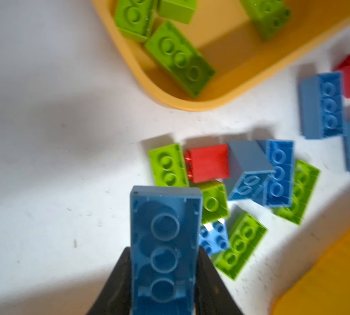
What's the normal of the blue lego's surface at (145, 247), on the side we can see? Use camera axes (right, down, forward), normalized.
x=0.10, y=0.06, z=-0.99

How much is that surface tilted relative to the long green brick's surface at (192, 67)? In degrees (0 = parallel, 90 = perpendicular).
7°

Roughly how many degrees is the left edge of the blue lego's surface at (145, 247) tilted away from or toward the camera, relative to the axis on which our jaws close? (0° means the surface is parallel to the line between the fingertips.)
1° toward

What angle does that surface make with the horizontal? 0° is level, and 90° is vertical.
8°

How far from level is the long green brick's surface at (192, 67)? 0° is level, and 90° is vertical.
5°

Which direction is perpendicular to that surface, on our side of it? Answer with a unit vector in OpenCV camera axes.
x=0.19, y=0.15, z=-0.97

